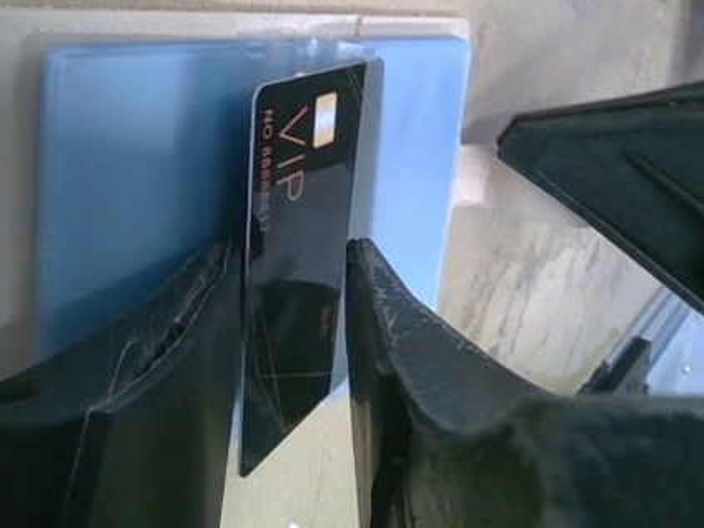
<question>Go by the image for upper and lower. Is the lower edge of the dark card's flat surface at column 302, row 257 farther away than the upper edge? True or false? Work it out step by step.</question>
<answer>Normal (right, down, forward): x=0.80, y=0.31, z=-0.51
Result: true</answer>
